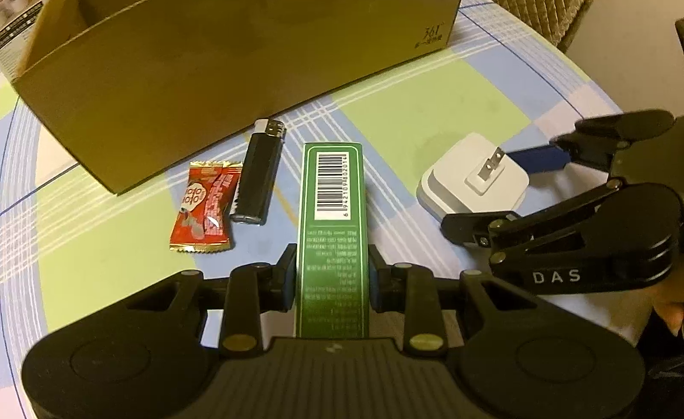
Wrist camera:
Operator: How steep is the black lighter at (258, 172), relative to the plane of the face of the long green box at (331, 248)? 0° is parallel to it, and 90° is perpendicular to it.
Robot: 0°.
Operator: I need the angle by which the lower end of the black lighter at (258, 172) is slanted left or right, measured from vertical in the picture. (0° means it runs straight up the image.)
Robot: 12° left.
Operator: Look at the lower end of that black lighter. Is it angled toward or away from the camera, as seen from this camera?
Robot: Toward.
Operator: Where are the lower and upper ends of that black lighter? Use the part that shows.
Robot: (247, 225) and (270, 119)
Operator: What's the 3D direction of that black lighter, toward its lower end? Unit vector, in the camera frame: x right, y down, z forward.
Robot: [-0.06, 0.90, -0.42]
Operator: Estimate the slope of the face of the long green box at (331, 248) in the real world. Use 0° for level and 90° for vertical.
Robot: 1°.
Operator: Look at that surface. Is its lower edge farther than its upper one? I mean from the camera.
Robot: No.
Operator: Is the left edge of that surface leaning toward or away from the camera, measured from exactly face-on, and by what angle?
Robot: 1° toward.
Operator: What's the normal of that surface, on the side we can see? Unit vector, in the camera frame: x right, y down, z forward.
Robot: [0.04, -0.42, -0.91]
